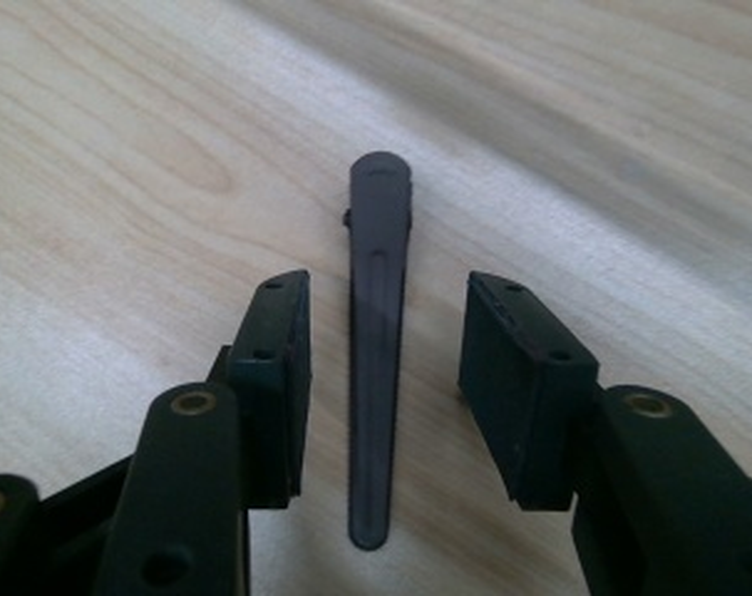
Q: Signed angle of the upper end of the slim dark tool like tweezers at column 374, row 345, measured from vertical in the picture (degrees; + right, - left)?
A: 2
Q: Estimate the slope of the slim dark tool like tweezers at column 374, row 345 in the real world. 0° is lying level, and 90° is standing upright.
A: 5 degrees
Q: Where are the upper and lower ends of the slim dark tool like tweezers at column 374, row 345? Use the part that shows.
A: column 381, row 152 and column 368, row 550
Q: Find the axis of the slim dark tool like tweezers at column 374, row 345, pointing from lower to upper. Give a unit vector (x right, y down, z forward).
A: (0.03, -1.00, 0.06)
